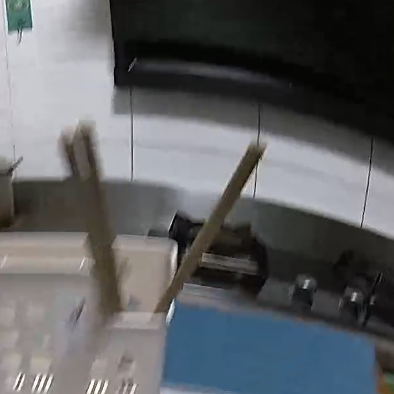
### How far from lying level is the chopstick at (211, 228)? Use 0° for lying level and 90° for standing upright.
64°

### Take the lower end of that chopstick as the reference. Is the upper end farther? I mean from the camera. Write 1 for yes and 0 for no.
0

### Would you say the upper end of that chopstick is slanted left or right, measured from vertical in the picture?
Right

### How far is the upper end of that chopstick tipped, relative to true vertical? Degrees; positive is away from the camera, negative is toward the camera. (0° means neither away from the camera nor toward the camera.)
-14

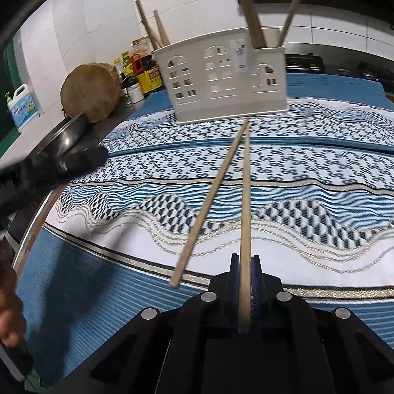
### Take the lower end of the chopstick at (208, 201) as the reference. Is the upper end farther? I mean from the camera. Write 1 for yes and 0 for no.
1

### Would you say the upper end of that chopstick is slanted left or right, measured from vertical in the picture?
Right

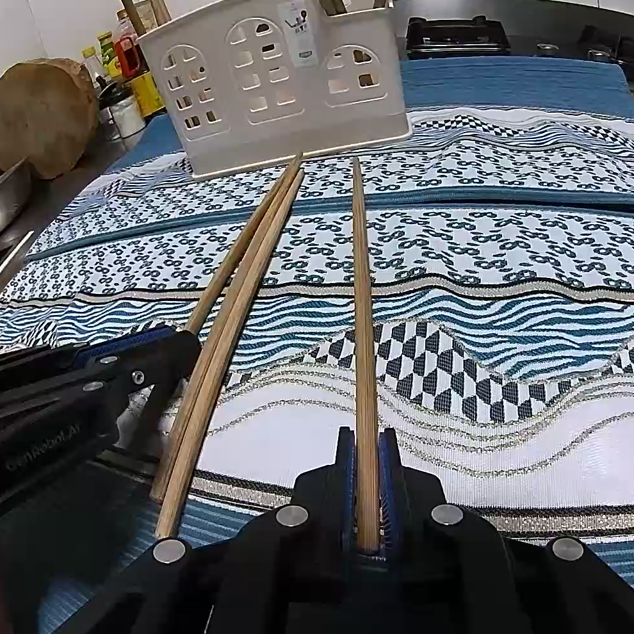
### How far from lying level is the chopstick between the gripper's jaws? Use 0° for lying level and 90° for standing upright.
1°

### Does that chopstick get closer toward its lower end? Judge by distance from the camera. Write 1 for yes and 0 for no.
1

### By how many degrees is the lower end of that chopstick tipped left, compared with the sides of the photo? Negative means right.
-2

